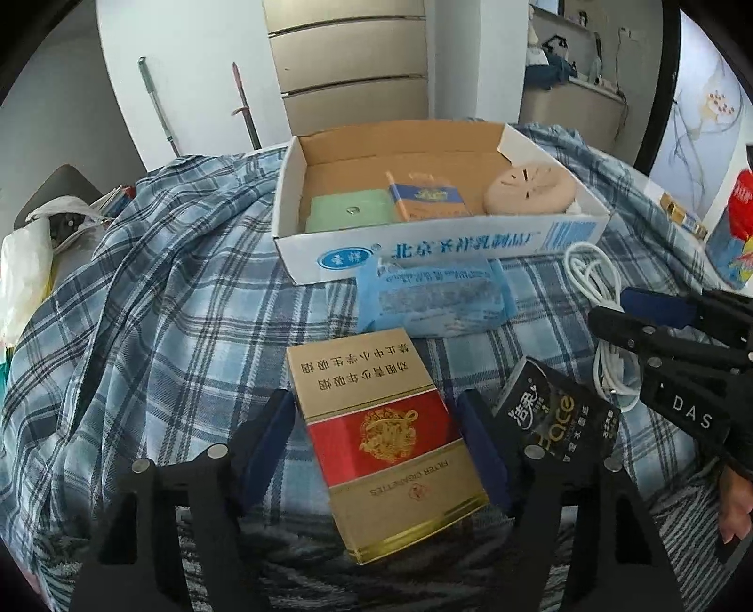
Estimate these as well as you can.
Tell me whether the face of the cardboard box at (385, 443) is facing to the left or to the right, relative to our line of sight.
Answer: right
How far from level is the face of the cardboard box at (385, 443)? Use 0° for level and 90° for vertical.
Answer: 14°
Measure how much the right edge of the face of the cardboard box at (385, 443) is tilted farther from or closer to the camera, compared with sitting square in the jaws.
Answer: farther by 6°
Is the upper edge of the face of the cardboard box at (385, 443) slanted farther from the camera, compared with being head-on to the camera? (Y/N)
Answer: Y
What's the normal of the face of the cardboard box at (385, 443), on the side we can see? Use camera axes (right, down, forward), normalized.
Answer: x=0.12, y=-0.69, z=-0.71
